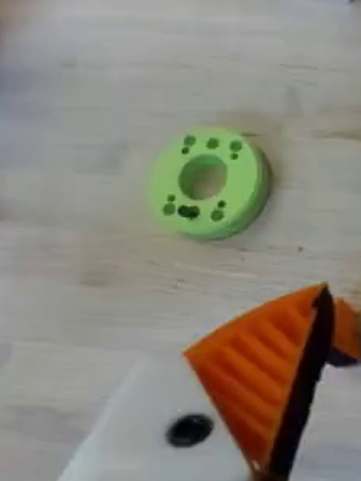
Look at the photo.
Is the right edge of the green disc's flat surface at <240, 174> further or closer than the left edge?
Closer
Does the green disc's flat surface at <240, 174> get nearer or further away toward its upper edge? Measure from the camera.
Further away
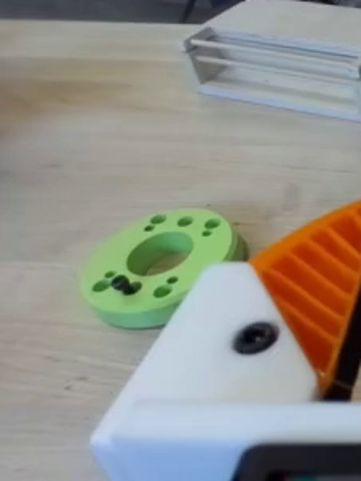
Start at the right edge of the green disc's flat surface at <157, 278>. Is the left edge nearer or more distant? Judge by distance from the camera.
More distant
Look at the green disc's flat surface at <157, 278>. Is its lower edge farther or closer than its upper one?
Closer
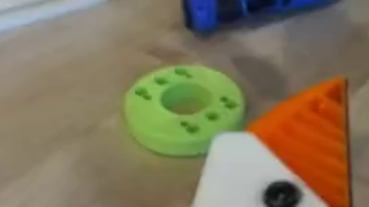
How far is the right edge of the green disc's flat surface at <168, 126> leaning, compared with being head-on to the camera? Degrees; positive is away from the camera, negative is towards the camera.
-5
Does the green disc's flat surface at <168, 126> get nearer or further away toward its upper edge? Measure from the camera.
Further away
